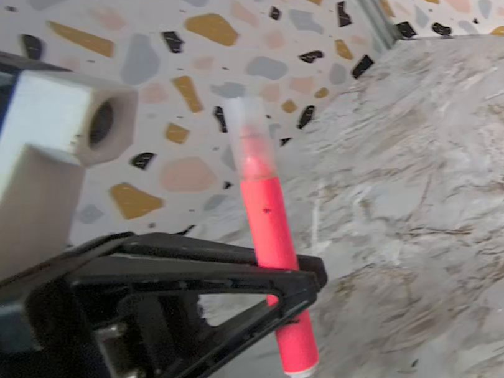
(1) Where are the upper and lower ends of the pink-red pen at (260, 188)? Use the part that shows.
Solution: (240, 98) and (280, 275)
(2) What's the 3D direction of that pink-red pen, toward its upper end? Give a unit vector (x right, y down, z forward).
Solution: (-0.19, -0.98, -0.09)
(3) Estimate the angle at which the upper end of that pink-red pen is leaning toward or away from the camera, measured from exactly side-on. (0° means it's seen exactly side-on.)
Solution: Toward the camera by 5°.
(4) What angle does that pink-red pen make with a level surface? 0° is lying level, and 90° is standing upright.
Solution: 55°.
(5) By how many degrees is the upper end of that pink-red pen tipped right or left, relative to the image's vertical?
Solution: Left by 13°.
